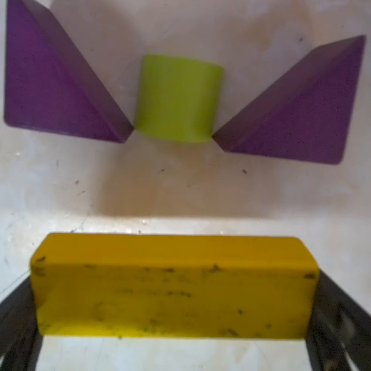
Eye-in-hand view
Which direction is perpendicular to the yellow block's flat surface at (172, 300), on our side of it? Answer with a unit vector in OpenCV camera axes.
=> (0.09, 0.37, -0.92)
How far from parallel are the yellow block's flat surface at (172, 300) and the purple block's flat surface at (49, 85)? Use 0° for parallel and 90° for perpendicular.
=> 2 deg
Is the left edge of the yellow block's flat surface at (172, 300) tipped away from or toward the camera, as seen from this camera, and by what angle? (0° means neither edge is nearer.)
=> Toward the camera by 3 deg
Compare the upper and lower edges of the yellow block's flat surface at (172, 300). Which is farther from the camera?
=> The lower edge
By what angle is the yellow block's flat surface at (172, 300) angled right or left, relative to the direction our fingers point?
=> Right by 1 deg
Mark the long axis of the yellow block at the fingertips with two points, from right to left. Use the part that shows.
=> (323, 288) and (25, 288)
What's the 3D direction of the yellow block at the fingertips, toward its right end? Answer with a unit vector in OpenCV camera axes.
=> (0.99, 0.00, 0.10)
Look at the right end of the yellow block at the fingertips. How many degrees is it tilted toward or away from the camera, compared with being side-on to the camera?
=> Away from the camera by 3 deg
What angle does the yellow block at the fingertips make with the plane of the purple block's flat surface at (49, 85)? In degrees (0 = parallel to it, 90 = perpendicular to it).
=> 0 deg
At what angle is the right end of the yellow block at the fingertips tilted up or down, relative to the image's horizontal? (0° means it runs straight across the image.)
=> 0 deg
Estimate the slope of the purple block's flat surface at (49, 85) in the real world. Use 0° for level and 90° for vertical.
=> 1 deg
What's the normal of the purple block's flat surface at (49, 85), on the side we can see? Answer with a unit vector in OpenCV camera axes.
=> (0.10, 0.34, -0.94)
